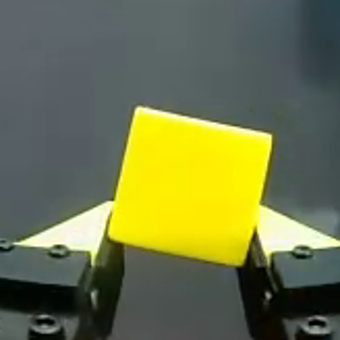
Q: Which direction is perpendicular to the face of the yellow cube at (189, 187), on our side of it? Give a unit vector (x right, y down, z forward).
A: (-0.05, 0.15, -0.99)
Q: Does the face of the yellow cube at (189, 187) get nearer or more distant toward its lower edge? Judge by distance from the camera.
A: more distant
